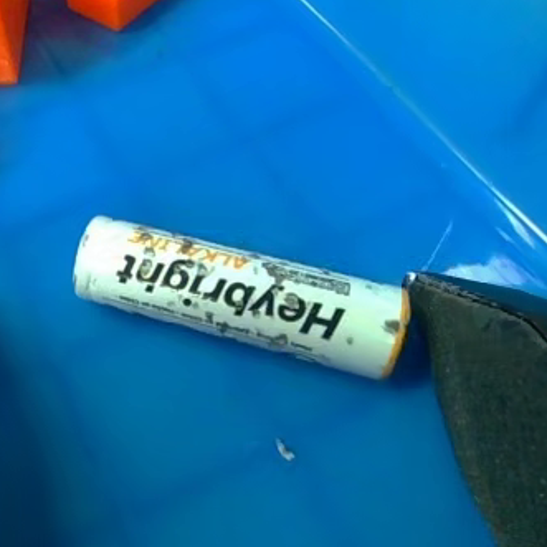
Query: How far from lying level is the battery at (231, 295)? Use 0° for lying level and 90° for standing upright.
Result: 0°.
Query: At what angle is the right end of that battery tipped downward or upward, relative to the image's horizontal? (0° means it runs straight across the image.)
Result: Down by 15°.
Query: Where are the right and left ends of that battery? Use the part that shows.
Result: (403, 342) and (77, 253)
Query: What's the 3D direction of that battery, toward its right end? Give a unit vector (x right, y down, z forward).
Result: x=0.97, y=0.26, z=0.01
